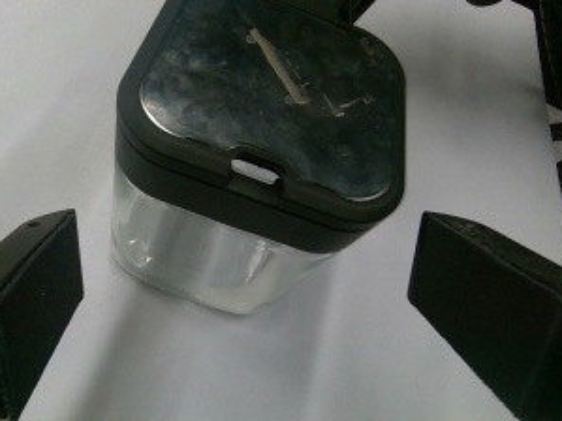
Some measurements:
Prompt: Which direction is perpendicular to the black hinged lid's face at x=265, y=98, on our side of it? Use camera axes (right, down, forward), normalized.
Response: x=0.35, y=-0.48, z=-0.81

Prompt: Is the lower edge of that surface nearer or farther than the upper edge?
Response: Nearer.

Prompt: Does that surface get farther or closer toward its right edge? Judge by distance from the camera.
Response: Farther.

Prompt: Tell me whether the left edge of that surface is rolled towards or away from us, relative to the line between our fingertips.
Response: Towards.

